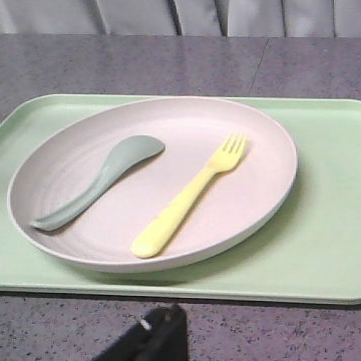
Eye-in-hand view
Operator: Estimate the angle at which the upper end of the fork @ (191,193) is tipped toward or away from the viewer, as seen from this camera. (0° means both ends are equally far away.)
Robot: 40° away from the viewer.
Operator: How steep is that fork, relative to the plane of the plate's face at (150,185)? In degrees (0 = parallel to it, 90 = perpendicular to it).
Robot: 0°.
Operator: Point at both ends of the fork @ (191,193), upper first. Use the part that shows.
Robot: (243,134) and (136,255)
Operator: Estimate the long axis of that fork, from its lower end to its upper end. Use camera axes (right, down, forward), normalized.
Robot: x=0.52, y=-0.58, z=0.63
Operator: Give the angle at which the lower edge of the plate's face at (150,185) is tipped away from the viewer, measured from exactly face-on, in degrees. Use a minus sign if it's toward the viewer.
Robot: -53
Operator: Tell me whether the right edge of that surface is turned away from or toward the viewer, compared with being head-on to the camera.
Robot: Toward the viewer.
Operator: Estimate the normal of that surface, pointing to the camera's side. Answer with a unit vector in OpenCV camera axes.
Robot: x=-0.16, y=-0.78, z=-0.60
